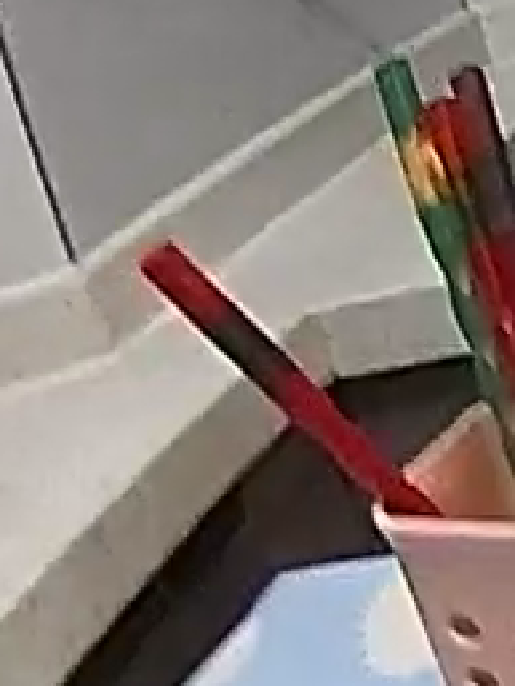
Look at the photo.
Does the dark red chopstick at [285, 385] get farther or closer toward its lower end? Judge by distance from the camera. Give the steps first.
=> Ends: lower [423, 524]; upper [150, 247]
Axis, upper to lower (right, down, forward): (0.69, 0.68, 0.25)
Result: Farther.
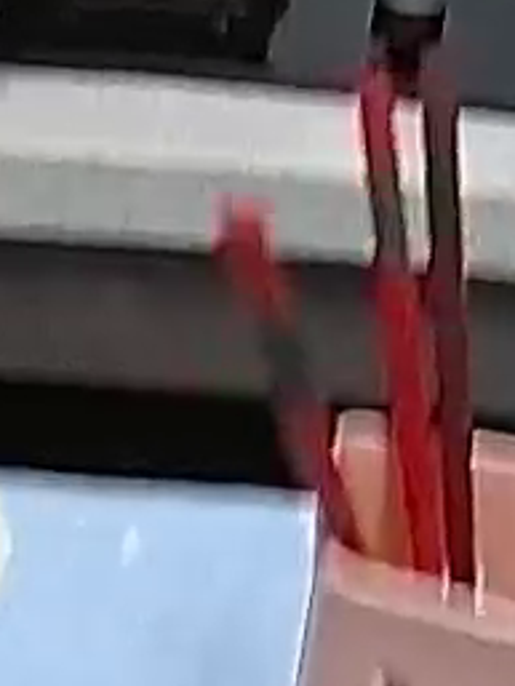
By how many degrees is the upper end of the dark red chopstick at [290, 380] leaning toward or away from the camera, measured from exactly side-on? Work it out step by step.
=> Ends: upper [234, 200]; lower [346, 560]
Axis, lower to upper (right, down, forward): (-0.24, -0.74, -0.62)
Result: 41 degrees toward.
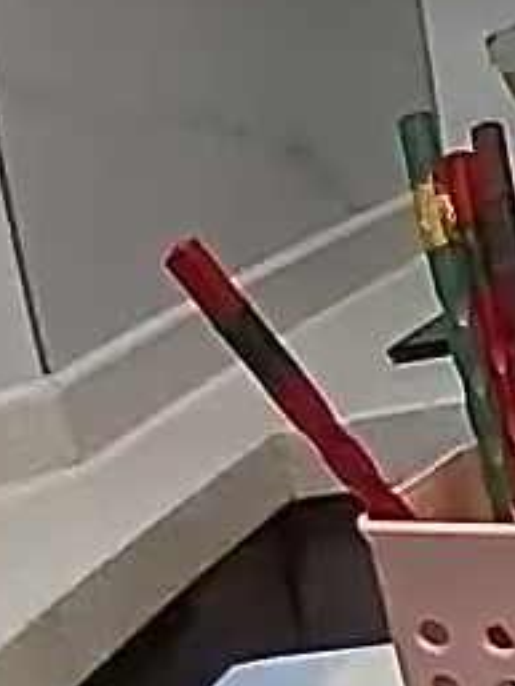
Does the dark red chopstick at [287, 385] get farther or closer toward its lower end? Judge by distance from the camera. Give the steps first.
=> Ends: lower [401, 527]; upper [176, 243]
Axis, upper to lower (right, down, forward): (0.61, 0.76, 0.22)
Result: Farther.
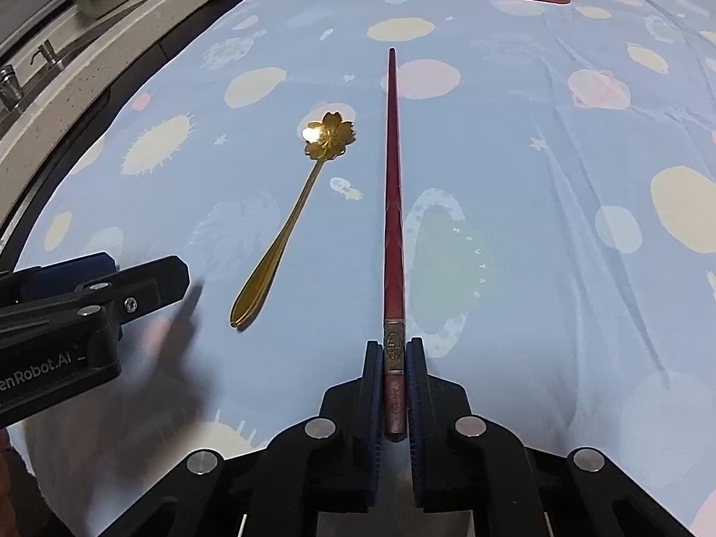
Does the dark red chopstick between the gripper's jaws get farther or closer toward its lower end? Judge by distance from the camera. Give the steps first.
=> Ends: lower [395, 440]; upper [392, 49]
Axis, upper to lower (right, down, forward): (-0.04, 0.84, -0.54)
Result: Closer.
